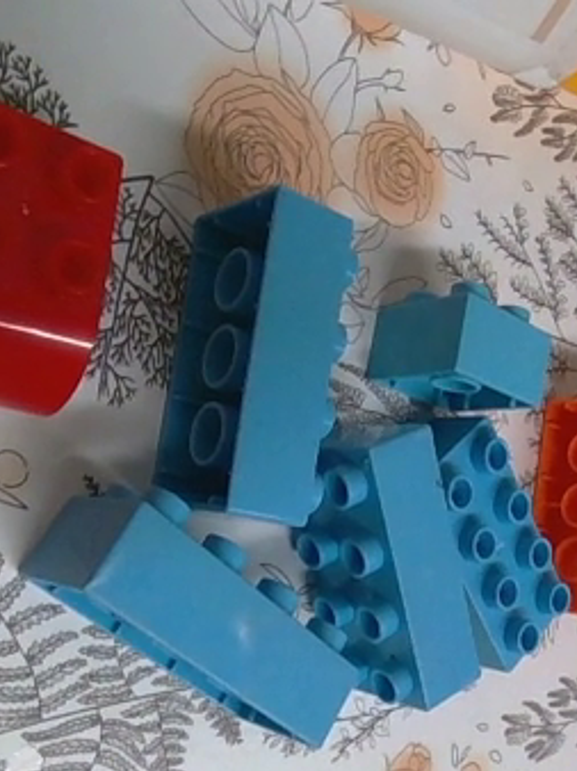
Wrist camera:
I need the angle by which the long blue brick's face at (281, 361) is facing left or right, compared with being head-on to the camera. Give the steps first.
Normal (right, down, forward): (0.58, -0.07, -0.81)
Result: right by 35 deg
